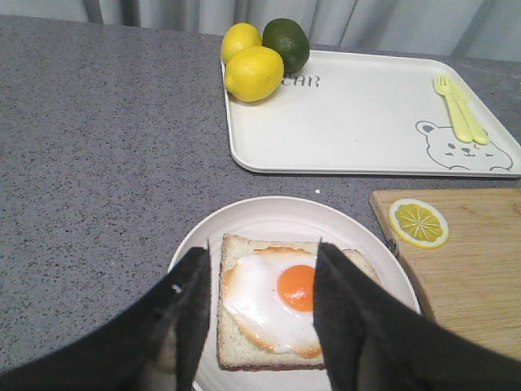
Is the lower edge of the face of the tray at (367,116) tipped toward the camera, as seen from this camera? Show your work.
Normal (right, down, forward): (0.14, -0.66, -0.74)
Result: yes
